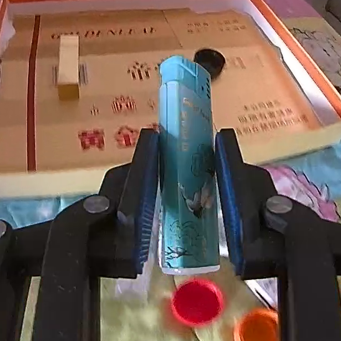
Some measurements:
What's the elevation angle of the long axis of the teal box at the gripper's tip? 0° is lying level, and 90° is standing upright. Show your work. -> Ends: lower (191, 274); upper (184, 55)
Axis, upper to lower (right, down, forward): [0.01, 0.98, -0.22]
Up: [0.12, -0.53, -0.84]
Result: 19 degrees.
